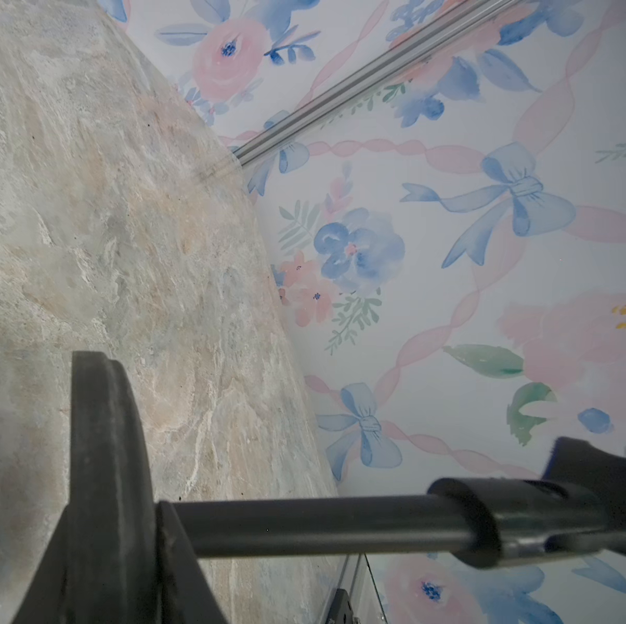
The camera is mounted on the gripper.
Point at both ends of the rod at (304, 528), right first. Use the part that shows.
(470, 521) and (175, 533)
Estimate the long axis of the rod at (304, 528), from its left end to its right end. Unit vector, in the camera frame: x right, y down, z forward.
[0.86, -0.02, 0.50]
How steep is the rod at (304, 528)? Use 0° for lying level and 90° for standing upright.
48 degrees
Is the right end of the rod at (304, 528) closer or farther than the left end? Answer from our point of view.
farther
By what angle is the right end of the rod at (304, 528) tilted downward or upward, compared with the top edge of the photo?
up by 2 degrees
